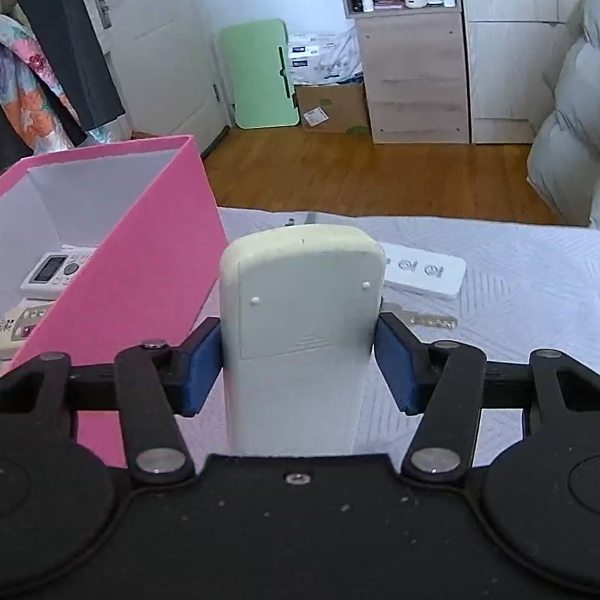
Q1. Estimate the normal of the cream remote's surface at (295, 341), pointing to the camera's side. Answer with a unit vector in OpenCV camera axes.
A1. (0.23, 0.50, -0.83)

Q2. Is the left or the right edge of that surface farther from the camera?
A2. right

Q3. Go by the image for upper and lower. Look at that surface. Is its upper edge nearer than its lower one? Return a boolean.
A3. true

